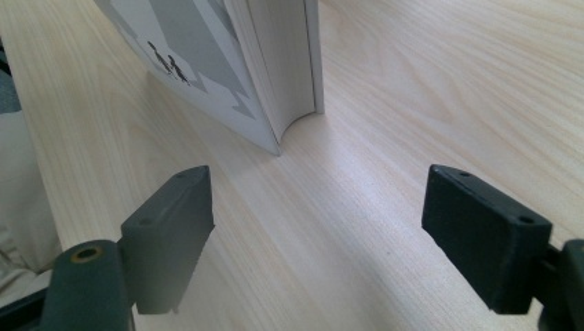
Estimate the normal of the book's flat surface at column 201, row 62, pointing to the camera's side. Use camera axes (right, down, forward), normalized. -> x=-0.60, y=0.73, z=-0.33
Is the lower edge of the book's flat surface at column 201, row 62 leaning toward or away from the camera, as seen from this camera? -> Away.
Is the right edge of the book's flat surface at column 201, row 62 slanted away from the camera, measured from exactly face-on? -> No.
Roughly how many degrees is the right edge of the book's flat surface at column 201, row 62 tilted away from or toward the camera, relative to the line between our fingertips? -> Toward by 36 degrees.
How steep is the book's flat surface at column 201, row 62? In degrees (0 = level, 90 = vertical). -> 87 degrees.
